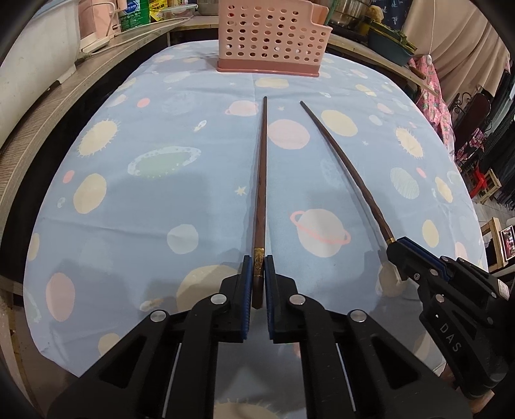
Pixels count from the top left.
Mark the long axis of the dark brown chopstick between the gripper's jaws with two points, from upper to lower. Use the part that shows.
<264, 96> and <256, 308>
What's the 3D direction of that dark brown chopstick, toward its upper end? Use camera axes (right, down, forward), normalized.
x=0.04, y=-0.86, z=0.50
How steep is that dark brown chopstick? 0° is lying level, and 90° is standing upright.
3°.
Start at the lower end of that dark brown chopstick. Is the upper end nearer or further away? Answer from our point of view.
Further away.
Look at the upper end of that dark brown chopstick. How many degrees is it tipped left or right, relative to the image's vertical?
Right by 2°.
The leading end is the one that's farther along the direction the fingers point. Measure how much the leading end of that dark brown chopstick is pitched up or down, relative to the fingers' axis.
Up by 44°.
